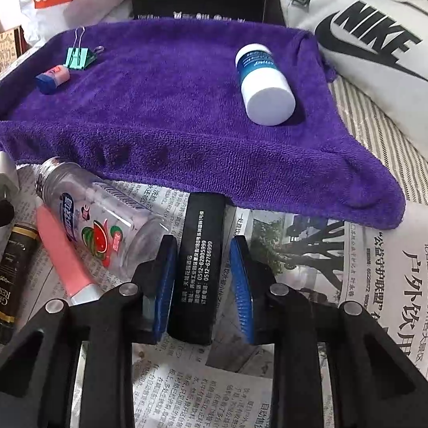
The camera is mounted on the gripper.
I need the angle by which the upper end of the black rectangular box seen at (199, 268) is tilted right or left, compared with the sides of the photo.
right by 6°
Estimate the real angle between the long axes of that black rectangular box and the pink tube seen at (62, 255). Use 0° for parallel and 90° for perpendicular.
45°
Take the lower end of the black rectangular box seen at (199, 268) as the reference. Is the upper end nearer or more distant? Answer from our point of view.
more distant
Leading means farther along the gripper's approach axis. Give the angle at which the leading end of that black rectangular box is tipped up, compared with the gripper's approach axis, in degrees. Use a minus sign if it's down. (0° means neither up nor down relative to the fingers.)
40
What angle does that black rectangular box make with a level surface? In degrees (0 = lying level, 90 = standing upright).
1°
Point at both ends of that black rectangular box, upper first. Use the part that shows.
(207, 192) and (190, 344)
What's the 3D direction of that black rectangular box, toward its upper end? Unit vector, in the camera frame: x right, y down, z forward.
(0.07, -0.88, 0.47)
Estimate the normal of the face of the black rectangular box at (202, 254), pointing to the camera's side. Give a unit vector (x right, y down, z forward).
(0.05, -0.49, -0.87)
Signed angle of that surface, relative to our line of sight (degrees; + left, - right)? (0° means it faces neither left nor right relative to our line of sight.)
0
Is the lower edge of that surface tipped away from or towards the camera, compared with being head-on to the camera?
towards the camera
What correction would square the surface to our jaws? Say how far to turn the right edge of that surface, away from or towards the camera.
turn it towards the camera by 1°
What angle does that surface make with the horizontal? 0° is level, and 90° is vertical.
3°
